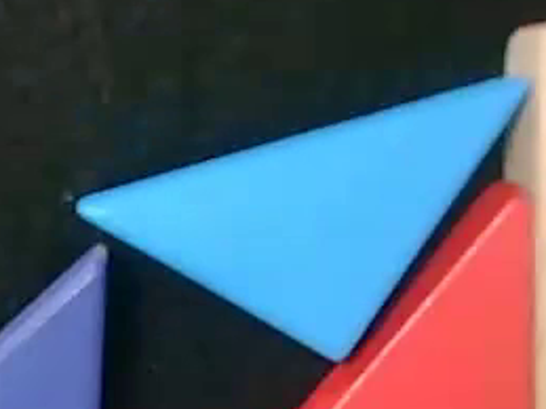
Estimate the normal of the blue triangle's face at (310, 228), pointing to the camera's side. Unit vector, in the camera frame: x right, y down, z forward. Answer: [0.18, 0.20, -0.96]
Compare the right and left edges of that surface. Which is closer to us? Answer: left
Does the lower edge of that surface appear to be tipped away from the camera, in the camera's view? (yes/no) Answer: yes
